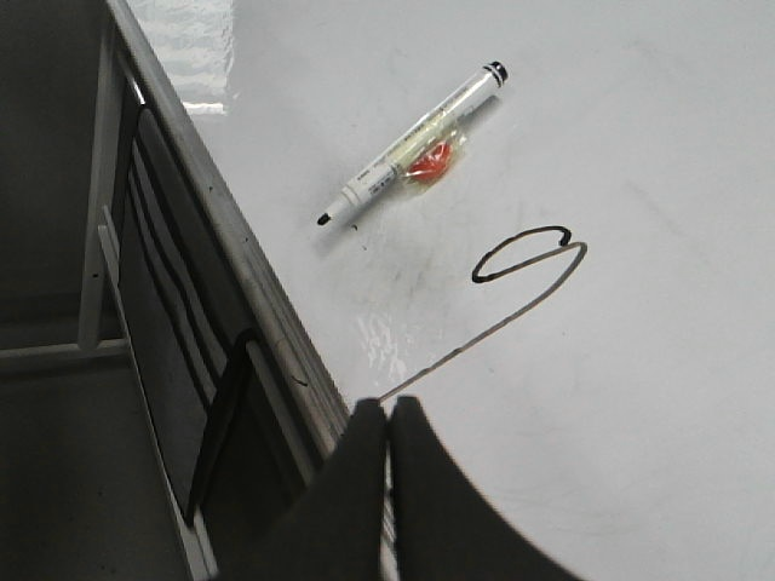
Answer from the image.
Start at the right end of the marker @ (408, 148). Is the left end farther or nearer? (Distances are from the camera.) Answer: nearer
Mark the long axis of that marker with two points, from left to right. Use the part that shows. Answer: (319, 224) and (503, 66)
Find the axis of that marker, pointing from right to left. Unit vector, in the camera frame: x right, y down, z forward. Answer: (-0.74, 0.66, -0.11)
